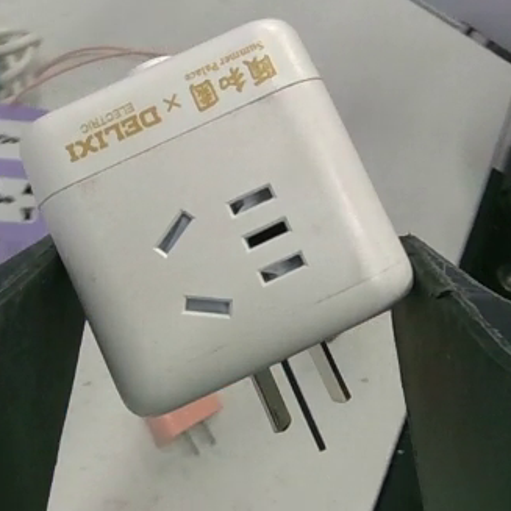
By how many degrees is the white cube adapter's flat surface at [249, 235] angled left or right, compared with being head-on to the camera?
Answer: 3 degrees left
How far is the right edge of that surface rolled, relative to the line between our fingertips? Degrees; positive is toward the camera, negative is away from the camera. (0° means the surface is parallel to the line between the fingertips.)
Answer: 1
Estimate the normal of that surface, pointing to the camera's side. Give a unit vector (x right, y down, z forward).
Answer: [-0.03, 0.00, -1.00]
